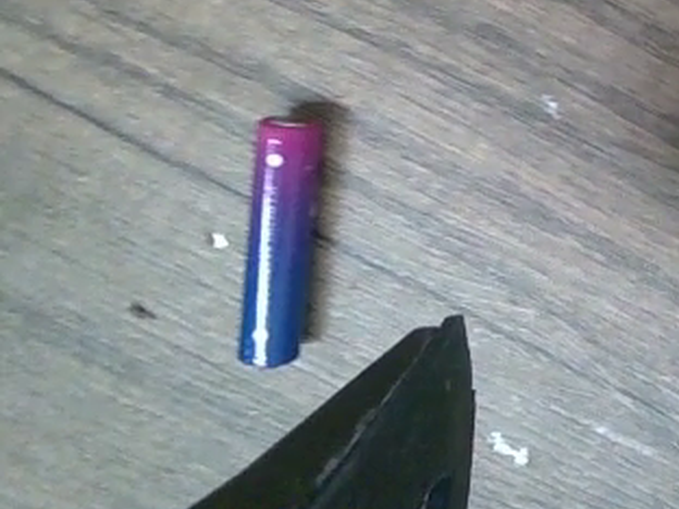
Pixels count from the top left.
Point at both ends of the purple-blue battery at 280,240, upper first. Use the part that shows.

290,120 and 271,366

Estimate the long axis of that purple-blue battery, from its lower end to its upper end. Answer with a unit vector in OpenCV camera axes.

(0.05, -0.94, -0.33)

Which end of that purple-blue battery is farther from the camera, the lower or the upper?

The lower end

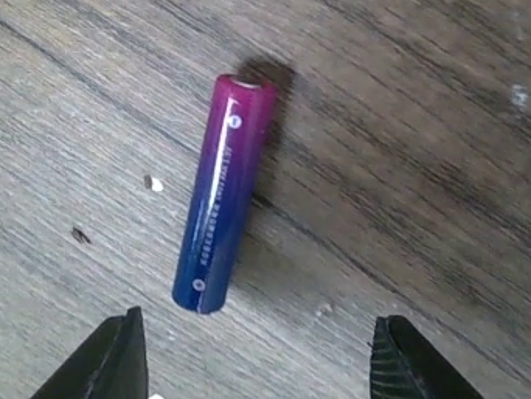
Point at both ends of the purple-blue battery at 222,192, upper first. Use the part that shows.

247,78 and 195,312

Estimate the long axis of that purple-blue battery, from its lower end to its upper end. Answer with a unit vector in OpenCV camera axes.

(0.22, -0.90, -0.37)

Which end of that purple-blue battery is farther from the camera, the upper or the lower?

The lower end

